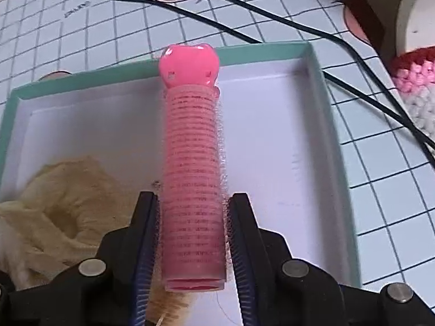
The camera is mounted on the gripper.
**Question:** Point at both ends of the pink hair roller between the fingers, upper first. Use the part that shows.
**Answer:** (189, 44) and (195, 291)

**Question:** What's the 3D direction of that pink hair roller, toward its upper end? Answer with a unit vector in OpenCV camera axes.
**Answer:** [-0.06, -0.90, 0.43]

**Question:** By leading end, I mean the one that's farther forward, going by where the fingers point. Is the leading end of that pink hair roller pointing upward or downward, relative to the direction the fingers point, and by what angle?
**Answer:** Up by 41 deg.

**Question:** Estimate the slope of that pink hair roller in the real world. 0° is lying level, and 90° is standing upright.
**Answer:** 3 deg.

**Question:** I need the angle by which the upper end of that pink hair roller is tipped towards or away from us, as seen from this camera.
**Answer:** Away by 29 deg.

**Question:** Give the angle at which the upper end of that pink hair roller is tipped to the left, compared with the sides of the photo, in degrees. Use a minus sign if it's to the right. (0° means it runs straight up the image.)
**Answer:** 1

